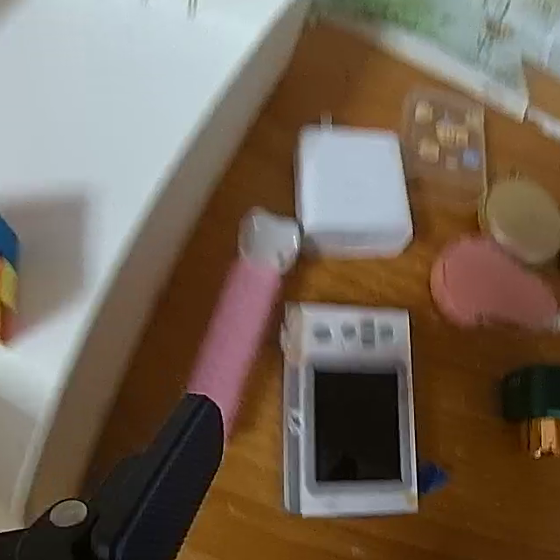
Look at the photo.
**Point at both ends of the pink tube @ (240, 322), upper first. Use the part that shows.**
(281, 214) and (202, 431)

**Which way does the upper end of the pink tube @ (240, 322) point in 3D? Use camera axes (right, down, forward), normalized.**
[0.33, -0.89, 0.31]

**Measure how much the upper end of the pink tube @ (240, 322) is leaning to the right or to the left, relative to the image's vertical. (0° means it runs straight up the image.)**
20 degrees right.

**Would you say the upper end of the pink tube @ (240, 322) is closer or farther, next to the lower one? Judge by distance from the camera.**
Farther.

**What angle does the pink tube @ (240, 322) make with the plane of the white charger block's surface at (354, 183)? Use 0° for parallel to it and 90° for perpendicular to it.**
1 degree.

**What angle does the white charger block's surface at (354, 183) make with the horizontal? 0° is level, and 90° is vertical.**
2 degrees.

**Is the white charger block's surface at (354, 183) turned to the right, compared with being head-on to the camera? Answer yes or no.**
Yes.

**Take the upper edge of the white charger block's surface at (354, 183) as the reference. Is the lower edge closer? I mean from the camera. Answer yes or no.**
Yes.

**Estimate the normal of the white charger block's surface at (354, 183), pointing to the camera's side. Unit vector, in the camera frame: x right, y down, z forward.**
[0.09, -0.32, -0.94]

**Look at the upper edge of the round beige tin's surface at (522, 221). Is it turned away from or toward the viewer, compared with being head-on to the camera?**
Away.

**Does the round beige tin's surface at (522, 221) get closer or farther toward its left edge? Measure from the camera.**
Closer.

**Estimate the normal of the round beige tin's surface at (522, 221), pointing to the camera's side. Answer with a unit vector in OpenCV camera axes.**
[0.08, -0.35, -0.93]

